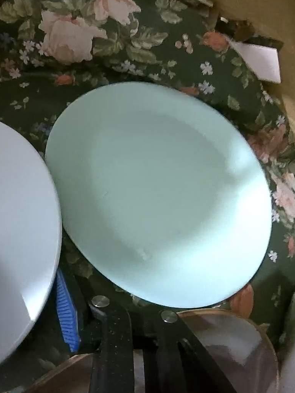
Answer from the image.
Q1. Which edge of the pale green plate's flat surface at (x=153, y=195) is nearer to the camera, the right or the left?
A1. Left

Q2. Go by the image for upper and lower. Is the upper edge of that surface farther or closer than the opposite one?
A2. Farther

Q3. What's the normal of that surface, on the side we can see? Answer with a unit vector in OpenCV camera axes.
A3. (0.31, -0.51, -0.80)

